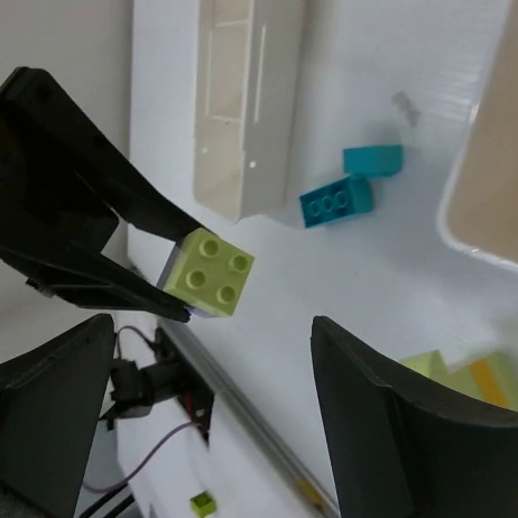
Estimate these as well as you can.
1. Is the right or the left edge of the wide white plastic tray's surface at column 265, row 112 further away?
Right
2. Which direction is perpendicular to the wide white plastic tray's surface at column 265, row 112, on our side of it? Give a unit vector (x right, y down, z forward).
[0.65, 0.33, -0.68]
